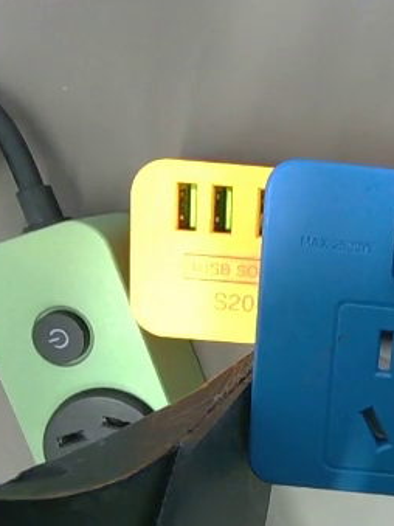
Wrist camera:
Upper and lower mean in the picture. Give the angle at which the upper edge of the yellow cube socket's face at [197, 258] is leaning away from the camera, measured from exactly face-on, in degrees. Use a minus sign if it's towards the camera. -6
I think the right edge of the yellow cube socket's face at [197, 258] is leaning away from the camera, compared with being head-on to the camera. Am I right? Nope.
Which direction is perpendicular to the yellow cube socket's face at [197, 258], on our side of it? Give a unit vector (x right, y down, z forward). [-0.32, 0.11, -0.94]
